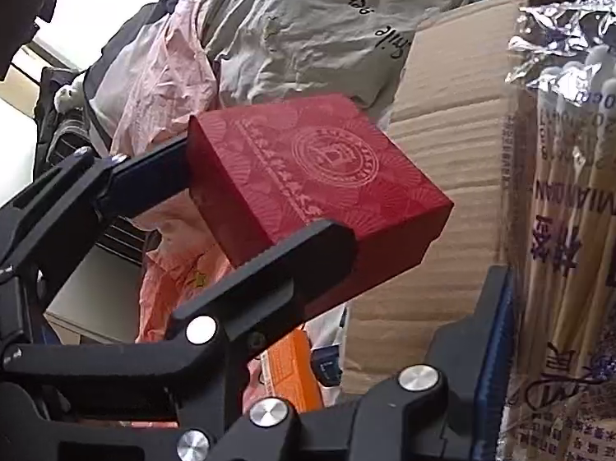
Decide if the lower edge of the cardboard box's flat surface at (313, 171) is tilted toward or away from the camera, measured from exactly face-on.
Toward
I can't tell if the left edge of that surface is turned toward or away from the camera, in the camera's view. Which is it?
Toward
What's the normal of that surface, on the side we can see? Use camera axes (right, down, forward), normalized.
(0.19, -0.67, -0.72)
